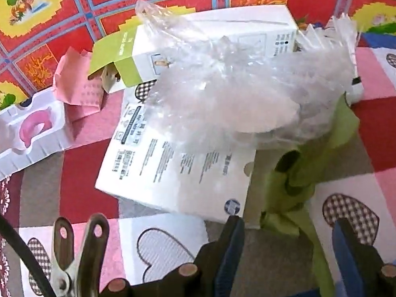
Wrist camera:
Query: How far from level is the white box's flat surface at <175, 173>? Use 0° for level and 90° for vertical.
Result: 3°
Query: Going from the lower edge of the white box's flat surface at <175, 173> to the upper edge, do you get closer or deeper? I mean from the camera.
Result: Deeper
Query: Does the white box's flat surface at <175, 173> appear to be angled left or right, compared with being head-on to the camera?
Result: Left
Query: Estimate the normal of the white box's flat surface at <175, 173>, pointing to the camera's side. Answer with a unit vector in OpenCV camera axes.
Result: [-0.21, -0.42, -0.88]
